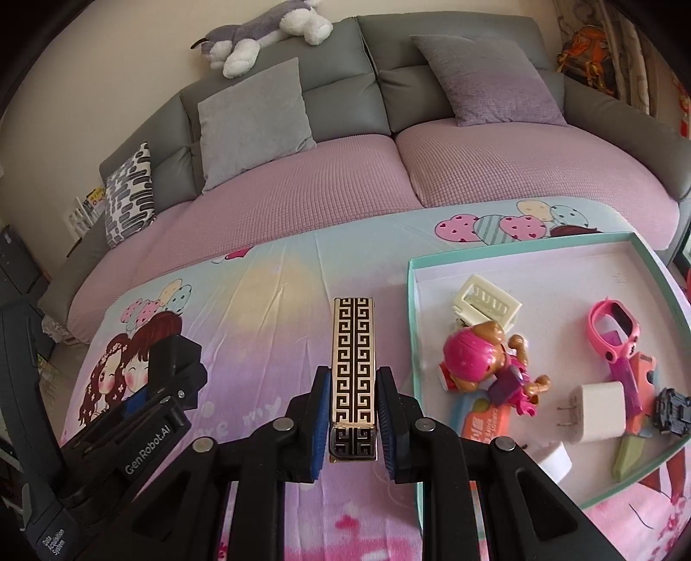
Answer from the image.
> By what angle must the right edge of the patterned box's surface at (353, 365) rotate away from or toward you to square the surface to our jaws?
turn it 3 degrees away from me
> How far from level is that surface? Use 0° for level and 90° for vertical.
14 degrees
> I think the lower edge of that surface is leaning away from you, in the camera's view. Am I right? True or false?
false
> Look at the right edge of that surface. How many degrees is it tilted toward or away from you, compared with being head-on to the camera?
2 degrees toward me
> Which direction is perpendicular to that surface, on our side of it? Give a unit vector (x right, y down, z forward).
(-0.06, -0.65, -0.76)
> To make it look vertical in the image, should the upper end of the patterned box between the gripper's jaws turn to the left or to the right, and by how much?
turn it 1 degree to the left
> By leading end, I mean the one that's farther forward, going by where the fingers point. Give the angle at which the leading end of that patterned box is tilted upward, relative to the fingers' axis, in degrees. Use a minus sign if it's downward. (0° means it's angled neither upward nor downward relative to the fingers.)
41
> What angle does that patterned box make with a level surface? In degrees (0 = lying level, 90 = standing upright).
5 degrees
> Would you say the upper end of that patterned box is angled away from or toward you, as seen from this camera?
away from me
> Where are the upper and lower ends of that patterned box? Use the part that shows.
(354, 297) and (352, 461)
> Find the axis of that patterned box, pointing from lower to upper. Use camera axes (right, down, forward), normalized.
(0.03, -0.78, 0.63)
